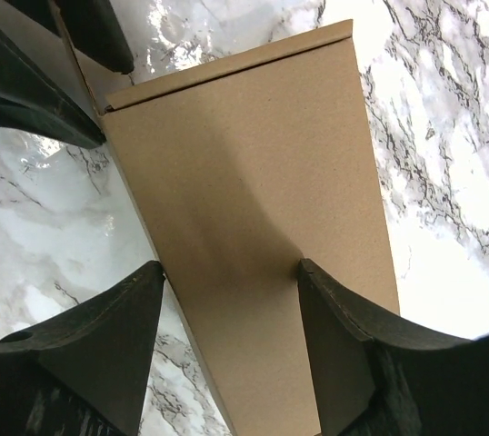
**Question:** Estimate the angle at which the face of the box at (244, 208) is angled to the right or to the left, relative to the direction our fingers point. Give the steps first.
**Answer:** Normal (right, down, forward): [0.24, 0.26, -0.94]
Fingers: [-0.01, -0.76, 0.65]
Result: 16° to the right.

